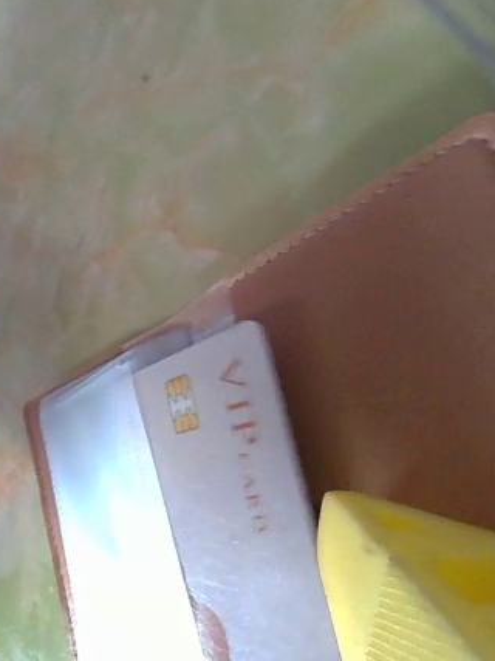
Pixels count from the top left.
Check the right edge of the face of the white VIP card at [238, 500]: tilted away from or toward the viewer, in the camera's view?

toward

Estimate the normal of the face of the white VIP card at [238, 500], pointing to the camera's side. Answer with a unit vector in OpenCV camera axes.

[-0.68, 0.03, -0.74]

